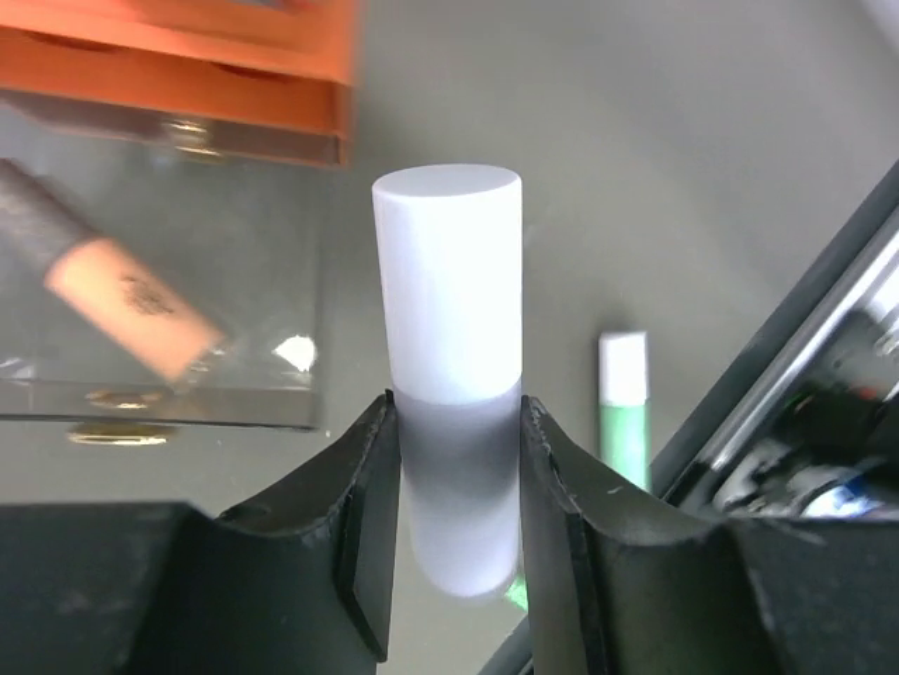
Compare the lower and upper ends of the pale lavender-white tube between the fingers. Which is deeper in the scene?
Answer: lower
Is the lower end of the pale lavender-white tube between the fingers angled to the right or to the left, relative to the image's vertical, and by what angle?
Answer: right by 3 degrees
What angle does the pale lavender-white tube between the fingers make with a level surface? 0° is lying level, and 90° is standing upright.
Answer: 20 degrees
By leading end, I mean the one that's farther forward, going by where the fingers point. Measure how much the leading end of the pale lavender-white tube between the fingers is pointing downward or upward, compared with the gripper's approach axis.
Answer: up by 66 degrees
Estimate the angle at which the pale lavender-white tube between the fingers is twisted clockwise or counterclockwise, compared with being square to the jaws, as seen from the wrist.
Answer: CCW by 2 degrees
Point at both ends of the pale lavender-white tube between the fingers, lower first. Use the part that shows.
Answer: (468,597) and (445,164)
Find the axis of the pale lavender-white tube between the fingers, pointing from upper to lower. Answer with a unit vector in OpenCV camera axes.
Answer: (0.05, 0.90, 0.43)
